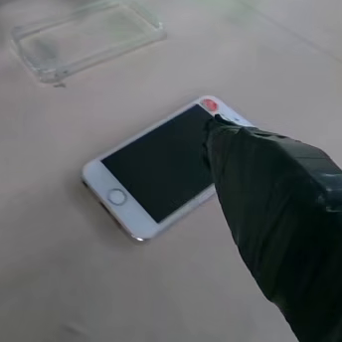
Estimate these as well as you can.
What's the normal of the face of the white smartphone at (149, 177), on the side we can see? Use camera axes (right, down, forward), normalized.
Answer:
[0.26, -0.53, -0.80]
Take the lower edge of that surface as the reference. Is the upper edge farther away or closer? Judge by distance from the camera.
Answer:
farther away
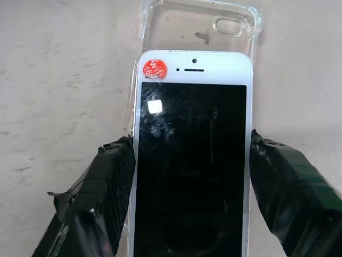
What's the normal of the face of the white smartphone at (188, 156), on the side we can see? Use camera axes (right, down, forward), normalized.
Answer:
[-0.01, -0.05, -1.00]
